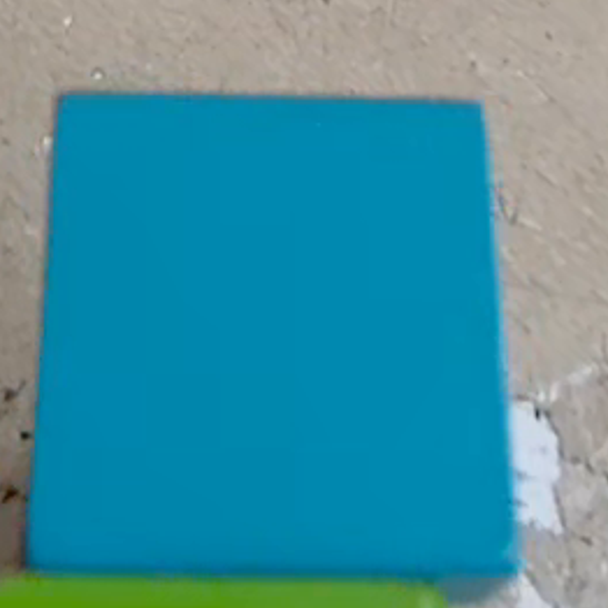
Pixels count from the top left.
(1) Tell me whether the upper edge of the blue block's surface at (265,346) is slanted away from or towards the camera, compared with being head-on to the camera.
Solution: away from the camera
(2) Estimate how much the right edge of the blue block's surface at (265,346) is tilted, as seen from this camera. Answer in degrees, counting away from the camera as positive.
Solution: 4
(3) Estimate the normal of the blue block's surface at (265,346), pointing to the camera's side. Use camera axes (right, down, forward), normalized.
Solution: (0.09, -0.26, -0.96)
